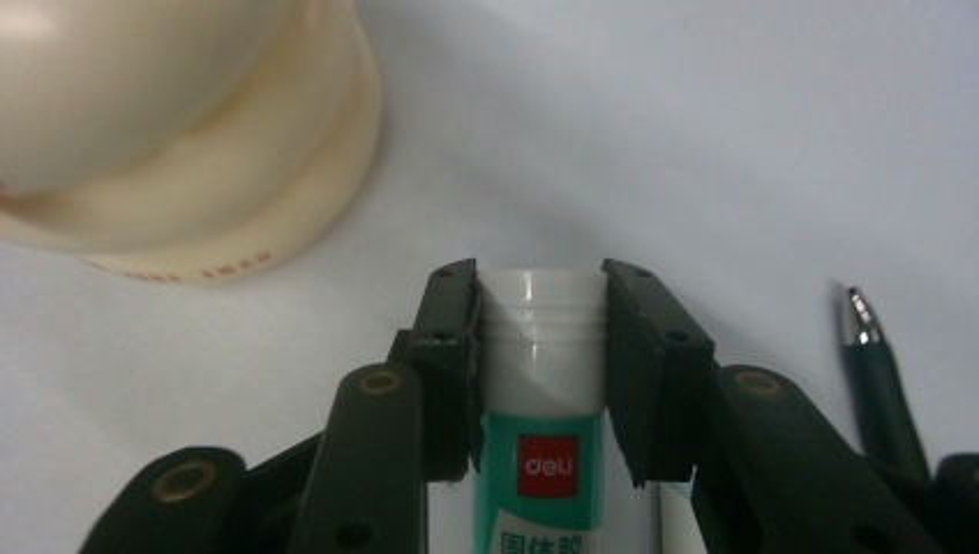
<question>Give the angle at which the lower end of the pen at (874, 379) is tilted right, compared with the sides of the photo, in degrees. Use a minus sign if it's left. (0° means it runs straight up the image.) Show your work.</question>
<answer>Ends: lower (901, 480); upper (851, 287)
Result: 14</answer>
